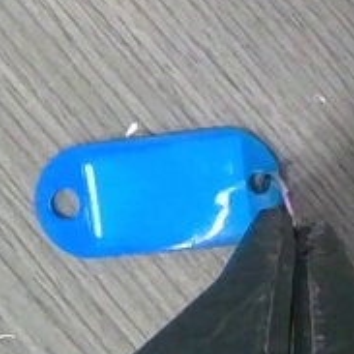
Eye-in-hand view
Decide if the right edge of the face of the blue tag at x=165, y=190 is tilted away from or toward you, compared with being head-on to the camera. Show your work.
Normal (right, down, forward): (-0.29, 0.10, -0.95)
Result: toward

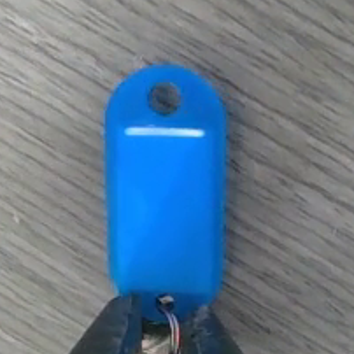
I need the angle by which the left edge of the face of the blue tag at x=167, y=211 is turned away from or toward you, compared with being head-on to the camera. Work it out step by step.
Normal (right, down, forward): (-0.07, 0.27, -0.96)
Result: away by 5 deg

